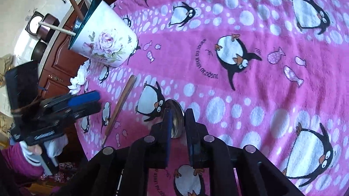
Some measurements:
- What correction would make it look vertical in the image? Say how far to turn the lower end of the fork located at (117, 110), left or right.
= Turn it right by 25 degrees.
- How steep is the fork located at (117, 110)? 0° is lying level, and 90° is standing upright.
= 1 degree.
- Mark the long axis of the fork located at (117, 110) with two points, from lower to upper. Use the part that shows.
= (102, 146) and (134, 75)
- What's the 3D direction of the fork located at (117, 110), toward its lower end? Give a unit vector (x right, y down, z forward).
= (-0.47, 0.88, 0.04)
